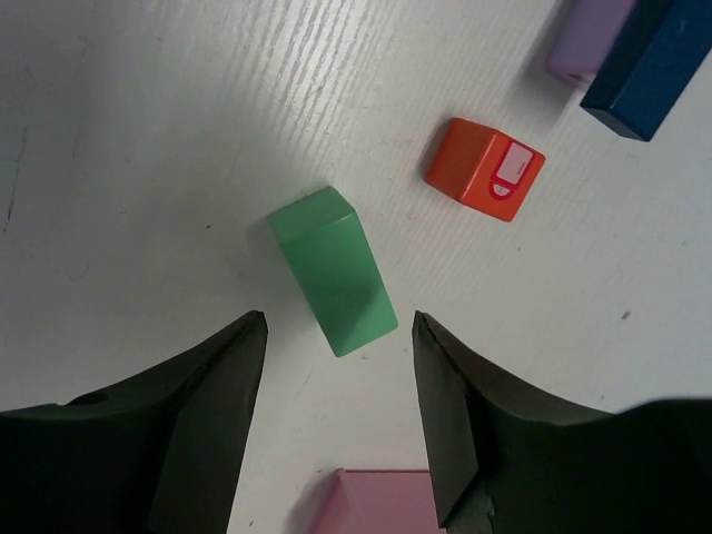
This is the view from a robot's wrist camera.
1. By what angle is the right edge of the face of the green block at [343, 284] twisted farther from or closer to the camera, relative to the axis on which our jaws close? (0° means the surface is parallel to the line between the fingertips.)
19 degrees farther.
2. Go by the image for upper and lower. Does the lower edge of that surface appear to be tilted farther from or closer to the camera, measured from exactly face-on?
Farther.
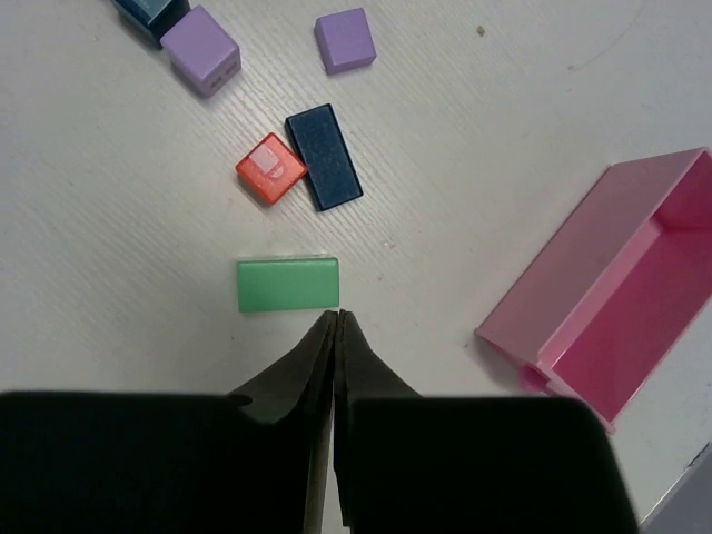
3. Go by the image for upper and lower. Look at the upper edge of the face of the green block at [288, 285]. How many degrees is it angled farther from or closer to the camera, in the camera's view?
7 degrees closer.
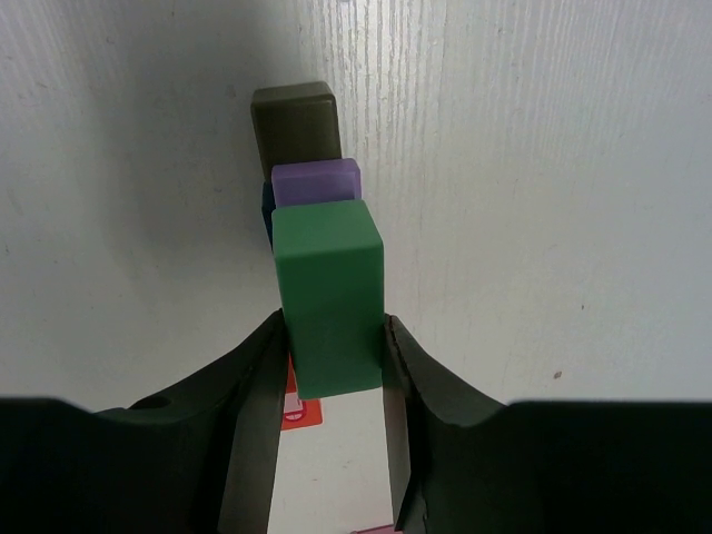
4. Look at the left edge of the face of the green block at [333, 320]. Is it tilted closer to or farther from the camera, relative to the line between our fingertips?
Closer.
